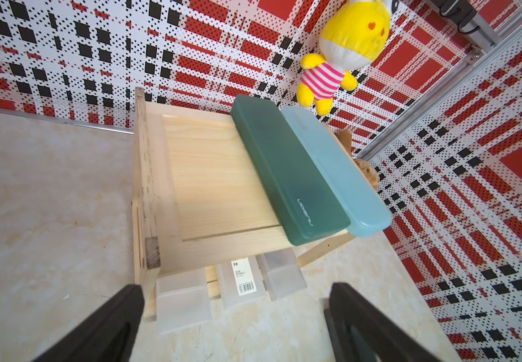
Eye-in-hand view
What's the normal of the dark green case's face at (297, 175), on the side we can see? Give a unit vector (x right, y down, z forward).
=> [0.43, -0.59, -0.68]
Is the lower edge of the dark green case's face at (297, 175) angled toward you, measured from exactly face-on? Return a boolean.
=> true
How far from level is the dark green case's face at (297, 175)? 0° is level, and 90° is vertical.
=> 3 deg
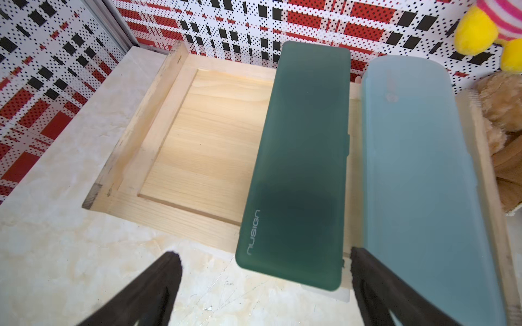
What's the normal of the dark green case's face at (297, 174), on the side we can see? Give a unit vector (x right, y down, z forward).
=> [-0.05, -0.40, -0.92]
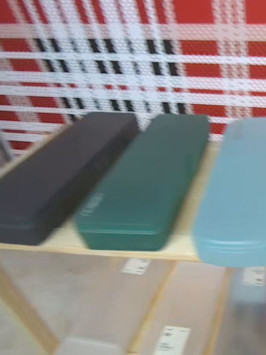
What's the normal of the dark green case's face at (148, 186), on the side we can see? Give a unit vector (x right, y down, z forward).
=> [-0.24, -0.86, -0.45]
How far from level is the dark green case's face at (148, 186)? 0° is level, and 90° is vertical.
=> 1 deg
